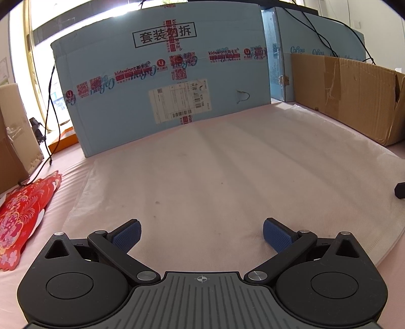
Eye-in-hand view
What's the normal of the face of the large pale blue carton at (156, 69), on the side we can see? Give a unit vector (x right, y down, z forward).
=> x=0.33, y=0.42, z=-0.85
